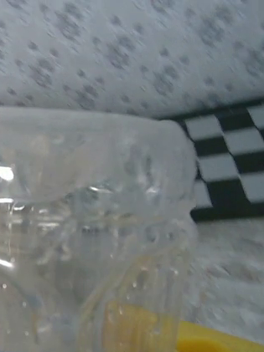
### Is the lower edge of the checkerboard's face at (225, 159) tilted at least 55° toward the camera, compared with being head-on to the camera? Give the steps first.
Normal (right, down, forward): [-0.09, -0.63, -0.77]
Result: no

